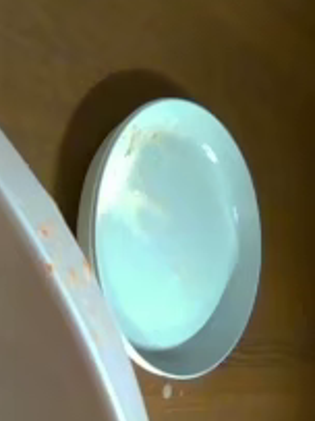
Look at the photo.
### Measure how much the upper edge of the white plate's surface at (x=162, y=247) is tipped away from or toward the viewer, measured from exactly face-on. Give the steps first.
Normal (right, down, forward): x=0.77, y=-0.04, z=-0.64
Result: 0 degrees

